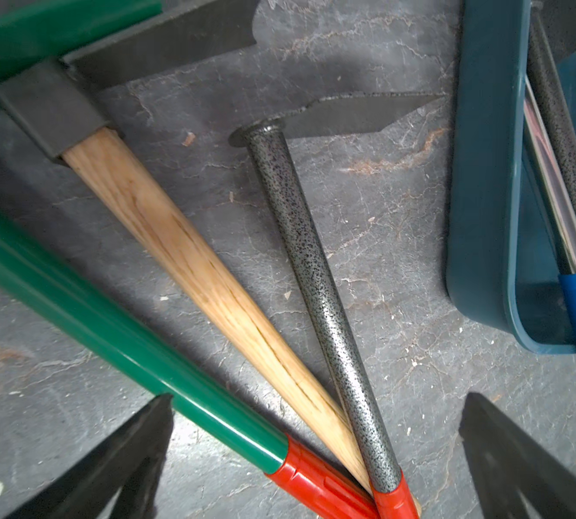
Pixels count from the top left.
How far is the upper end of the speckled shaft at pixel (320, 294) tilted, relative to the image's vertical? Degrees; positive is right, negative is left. -19
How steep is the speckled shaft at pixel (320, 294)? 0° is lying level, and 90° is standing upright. 1°
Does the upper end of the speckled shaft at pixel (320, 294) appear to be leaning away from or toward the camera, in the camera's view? toward the camera
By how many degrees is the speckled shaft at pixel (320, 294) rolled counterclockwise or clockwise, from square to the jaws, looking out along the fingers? counterclockwise by 21°
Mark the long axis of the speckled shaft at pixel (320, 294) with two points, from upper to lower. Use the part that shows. (260, 125) and (390, 492)
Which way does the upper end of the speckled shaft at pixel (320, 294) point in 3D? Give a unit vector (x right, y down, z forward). [-0.36, -0.92, -0.16]
